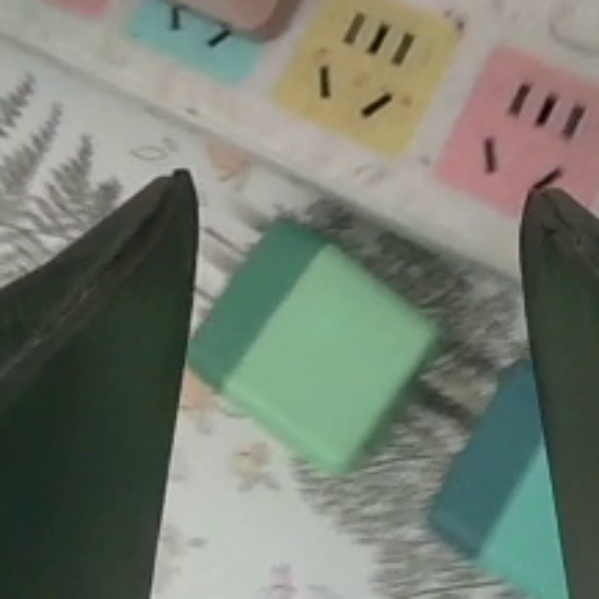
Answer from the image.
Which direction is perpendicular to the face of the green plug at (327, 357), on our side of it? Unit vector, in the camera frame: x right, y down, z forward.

(-0.22, -0.08, -0.97)

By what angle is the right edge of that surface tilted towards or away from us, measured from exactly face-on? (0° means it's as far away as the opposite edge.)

11 degrees towards us

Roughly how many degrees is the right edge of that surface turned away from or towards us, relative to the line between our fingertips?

9 degrees towards us

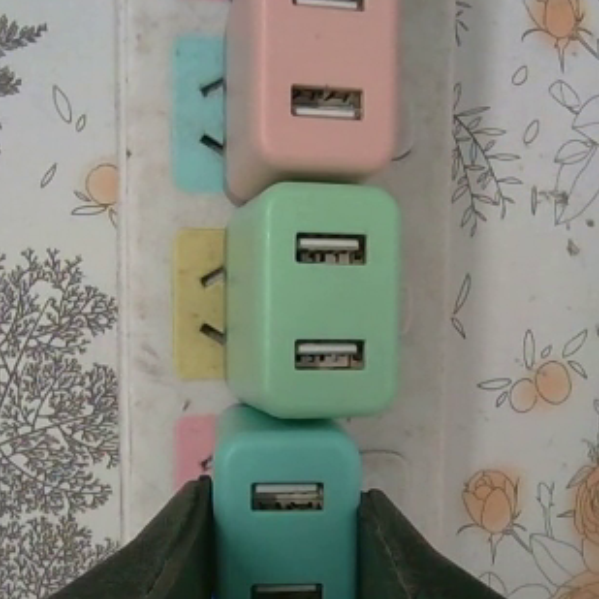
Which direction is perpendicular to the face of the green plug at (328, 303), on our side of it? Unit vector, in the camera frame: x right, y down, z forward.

(0.17, -0.05, -0.98)

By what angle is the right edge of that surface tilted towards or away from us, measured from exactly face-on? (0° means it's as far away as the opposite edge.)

12 degrees away from us

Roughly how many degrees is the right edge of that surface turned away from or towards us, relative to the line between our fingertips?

10 degrees away from us

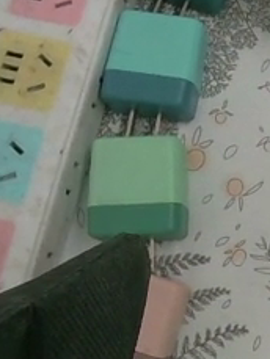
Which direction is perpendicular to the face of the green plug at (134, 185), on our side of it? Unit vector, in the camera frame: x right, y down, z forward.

(-0.24, -0.22, -0.94)

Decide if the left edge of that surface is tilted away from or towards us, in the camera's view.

Away from us

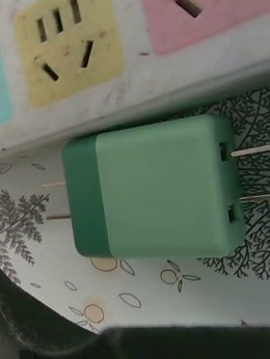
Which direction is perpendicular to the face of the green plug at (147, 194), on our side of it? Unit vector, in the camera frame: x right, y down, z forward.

(-0.36, 0.09, -0.93)

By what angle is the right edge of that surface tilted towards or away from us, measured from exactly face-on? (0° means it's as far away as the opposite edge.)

20 degrees towards us

